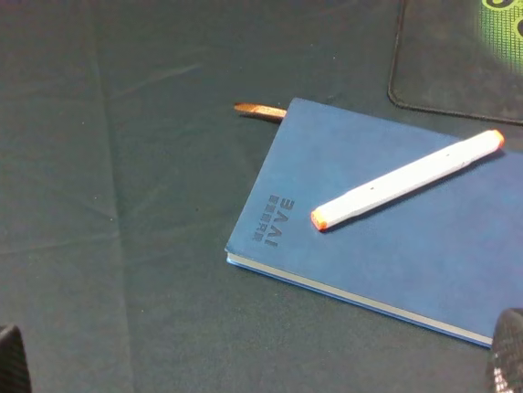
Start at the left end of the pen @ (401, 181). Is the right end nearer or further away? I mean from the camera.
Further away
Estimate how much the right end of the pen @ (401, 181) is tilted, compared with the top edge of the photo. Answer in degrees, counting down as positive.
-24
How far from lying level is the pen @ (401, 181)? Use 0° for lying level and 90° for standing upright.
1 degree
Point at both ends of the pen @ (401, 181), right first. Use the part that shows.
(502, 135) and (312, 221)
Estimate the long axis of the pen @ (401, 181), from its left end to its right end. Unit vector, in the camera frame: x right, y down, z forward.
x=0.89, y=-0.39, z=0.24
